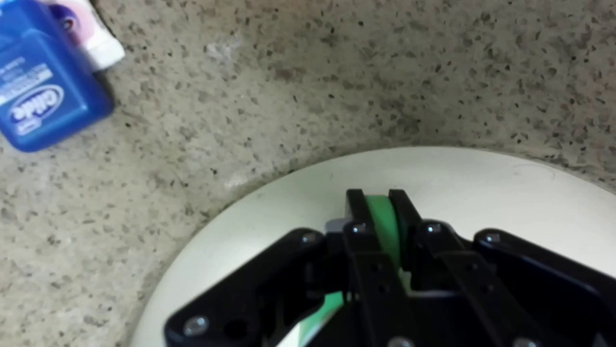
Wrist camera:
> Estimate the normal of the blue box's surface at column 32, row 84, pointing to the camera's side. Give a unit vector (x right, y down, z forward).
(0.11, 0.16, -0.98)
